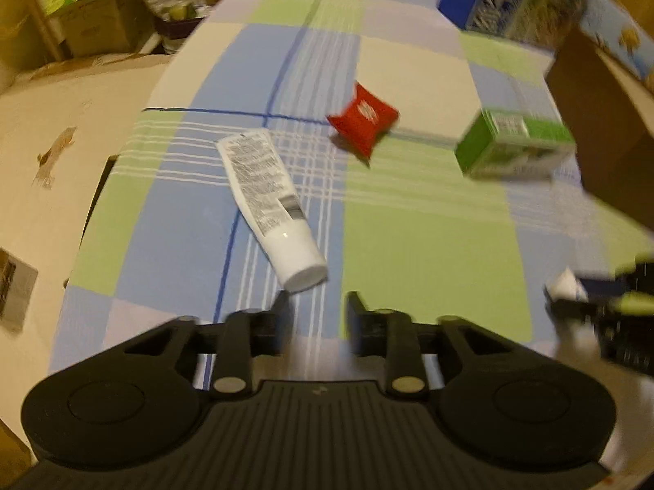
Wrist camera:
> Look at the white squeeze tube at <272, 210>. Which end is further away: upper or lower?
upper
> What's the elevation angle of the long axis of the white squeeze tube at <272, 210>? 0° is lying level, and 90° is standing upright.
6°
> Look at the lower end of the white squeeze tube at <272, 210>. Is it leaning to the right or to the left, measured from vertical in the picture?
right
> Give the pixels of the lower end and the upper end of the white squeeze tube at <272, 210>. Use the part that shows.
<306, 289> and <240, 130>
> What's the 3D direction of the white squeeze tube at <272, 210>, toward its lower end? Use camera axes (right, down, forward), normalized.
x=0.41, y=0.82, z=-0.40
